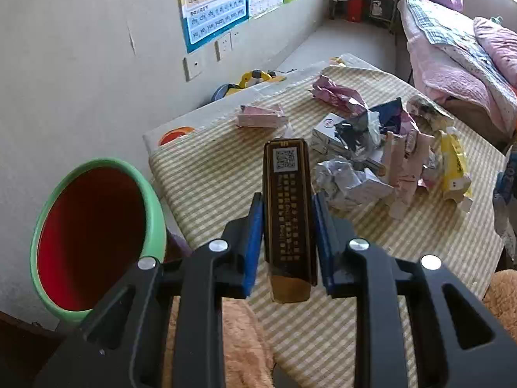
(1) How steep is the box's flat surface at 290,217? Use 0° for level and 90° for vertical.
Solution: 15 degrees.
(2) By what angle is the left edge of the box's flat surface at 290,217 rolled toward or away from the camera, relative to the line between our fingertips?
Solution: Away by 5 degrees.
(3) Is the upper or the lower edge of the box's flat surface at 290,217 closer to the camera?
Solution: Lower.
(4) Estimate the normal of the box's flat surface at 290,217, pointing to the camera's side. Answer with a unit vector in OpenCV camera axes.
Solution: (-0.20, -0.31, -0.93)
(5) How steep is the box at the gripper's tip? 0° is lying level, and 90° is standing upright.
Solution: 13 degrees.
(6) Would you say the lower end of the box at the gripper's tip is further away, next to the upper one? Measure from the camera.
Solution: Nope.
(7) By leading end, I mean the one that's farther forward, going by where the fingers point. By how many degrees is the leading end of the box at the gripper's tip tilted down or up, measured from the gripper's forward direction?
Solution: Up by 44 degrees.
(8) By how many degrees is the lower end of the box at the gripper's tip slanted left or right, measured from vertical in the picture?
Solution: Right by 4 degrees.
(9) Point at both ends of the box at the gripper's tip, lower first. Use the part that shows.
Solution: 295,302 and 282,139
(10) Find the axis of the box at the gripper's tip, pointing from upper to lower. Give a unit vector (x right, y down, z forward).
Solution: (0.02, 0.95, -0.32)
